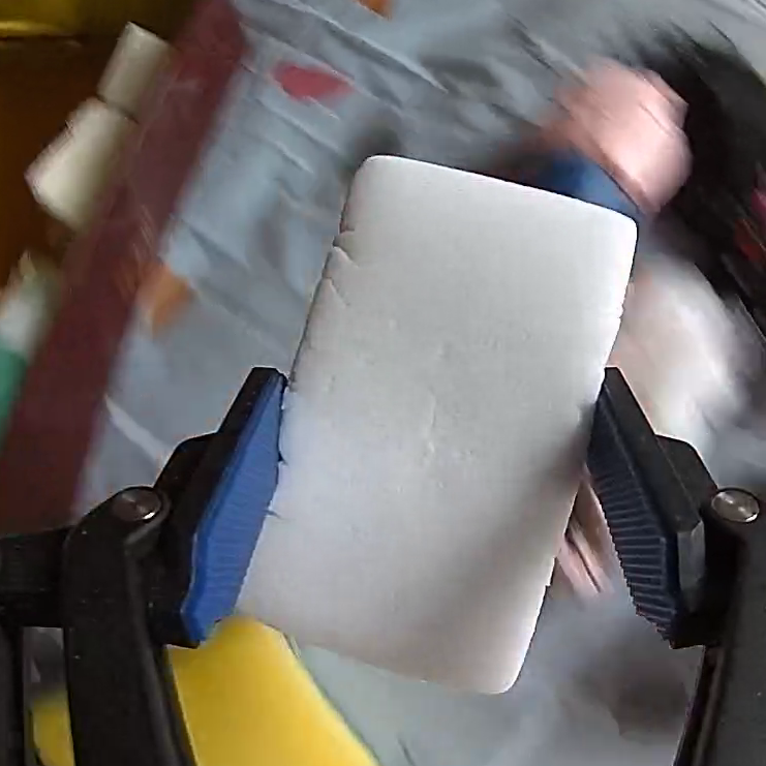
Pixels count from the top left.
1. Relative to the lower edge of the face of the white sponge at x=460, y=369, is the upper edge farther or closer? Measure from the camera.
Farther
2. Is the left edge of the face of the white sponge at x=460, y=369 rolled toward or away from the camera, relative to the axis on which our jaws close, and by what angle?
Away by 3 degrees
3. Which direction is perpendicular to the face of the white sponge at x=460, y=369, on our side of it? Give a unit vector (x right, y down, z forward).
(-0.12, -0.17, -0.98)
